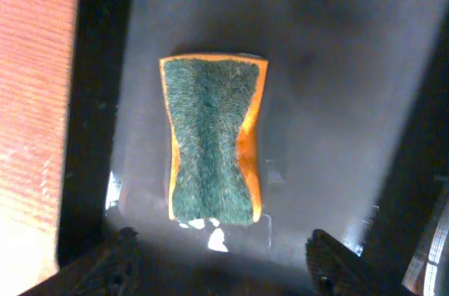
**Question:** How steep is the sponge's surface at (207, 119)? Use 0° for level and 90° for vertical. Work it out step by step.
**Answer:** Normal (right, down, forward): (-0.02, 0.22, -0.97)
Up: (-0.07, 0.22, -0.97)
Result: 3°

